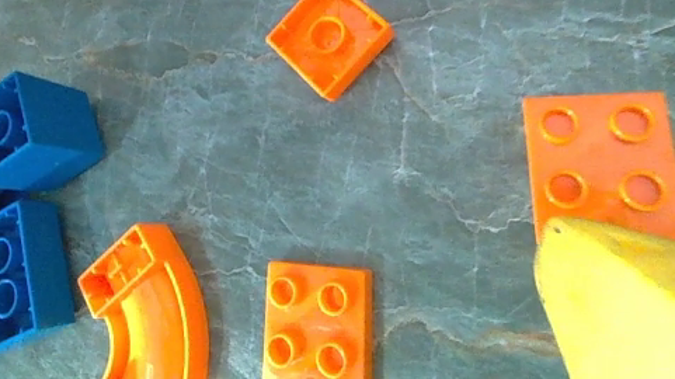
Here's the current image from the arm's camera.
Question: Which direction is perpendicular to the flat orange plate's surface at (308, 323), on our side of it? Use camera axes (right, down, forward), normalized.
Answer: [-0.27, -0.08, -0.96]

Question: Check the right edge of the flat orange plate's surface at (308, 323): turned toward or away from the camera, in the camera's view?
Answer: Toward

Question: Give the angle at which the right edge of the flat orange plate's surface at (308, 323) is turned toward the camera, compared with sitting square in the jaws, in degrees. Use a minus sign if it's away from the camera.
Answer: 23

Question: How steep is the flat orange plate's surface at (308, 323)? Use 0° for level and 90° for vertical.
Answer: 3 degrees

